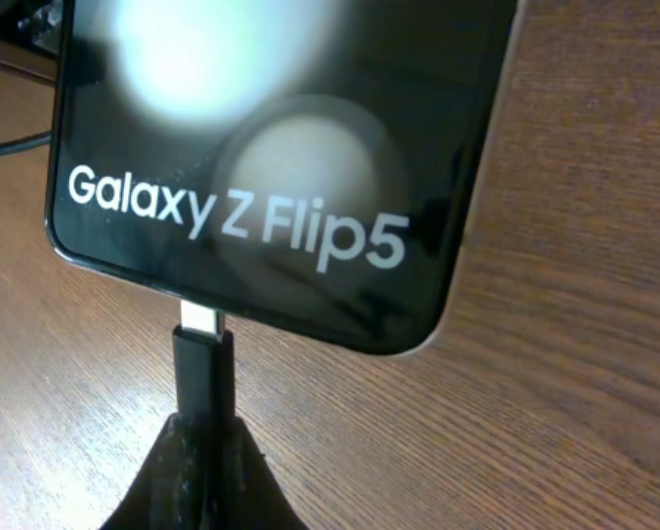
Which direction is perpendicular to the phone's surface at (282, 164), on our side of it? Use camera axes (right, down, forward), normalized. (-0.23, 0.06, -0.97)
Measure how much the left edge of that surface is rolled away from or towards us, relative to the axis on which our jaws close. 27 degrees away.
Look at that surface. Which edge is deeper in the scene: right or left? Left.
